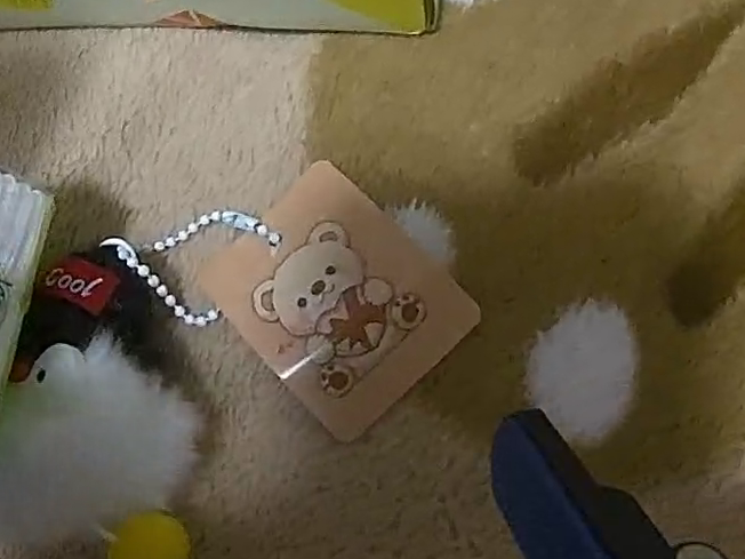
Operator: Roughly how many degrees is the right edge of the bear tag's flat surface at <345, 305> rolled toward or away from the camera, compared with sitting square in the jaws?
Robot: 17 deg toward the camera
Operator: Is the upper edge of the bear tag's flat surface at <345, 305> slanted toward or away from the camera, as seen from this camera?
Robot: away from the camera
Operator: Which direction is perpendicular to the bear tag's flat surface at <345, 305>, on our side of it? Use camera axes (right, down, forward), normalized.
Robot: [-0.10, -0.26, -0.96]
